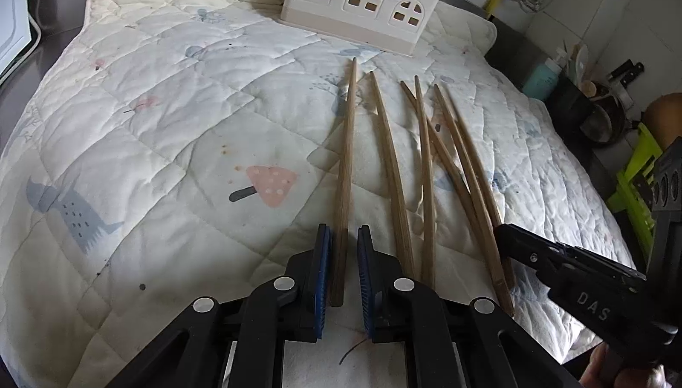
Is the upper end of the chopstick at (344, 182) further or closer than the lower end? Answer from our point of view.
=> Further.
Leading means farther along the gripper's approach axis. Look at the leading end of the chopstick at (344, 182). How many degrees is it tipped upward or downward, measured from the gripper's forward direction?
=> Up by 33°.
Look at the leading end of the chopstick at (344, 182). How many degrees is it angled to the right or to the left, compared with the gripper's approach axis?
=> Right by 4°.
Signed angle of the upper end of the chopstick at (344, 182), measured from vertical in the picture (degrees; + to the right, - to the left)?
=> 4
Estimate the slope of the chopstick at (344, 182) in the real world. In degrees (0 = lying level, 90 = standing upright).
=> 1°.
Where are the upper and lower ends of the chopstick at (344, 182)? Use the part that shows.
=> (354, 57) and (335, 306)
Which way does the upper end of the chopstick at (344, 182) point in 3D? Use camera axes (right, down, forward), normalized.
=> (0.07, -0.80, 0.59)
